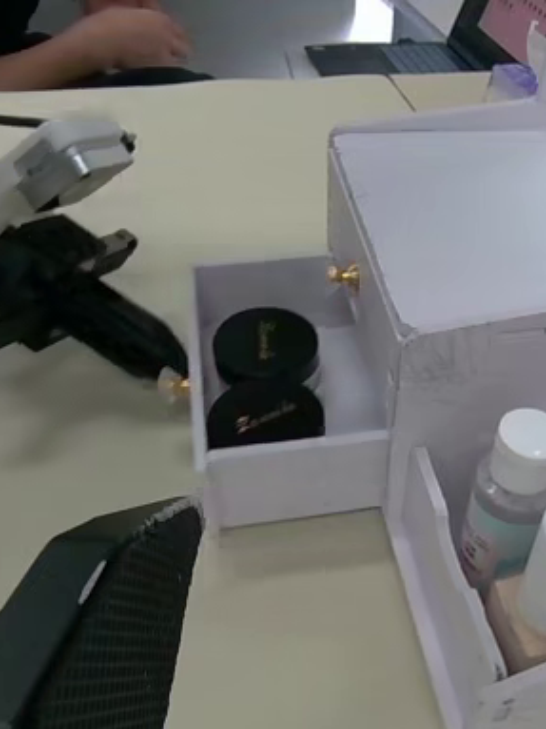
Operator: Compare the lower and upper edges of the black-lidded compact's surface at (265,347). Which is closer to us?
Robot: the lower edge
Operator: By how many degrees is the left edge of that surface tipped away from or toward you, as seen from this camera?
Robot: 2° away from me
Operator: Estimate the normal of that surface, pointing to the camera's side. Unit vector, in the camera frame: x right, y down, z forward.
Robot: [-0.02, -0.72, -0.69]
